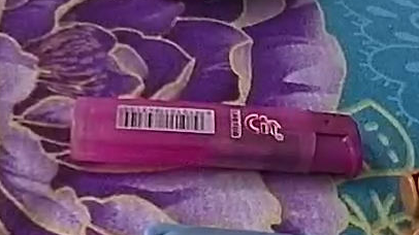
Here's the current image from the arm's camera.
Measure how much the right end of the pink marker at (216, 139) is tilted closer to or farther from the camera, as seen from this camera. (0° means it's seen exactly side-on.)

Farther by 7°

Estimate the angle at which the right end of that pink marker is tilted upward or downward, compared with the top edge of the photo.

Down by 2°

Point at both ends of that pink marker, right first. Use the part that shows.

(365, 147) and (67, 136)

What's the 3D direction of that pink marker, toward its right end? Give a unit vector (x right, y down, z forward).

[0.99, 0.04, 0.11]

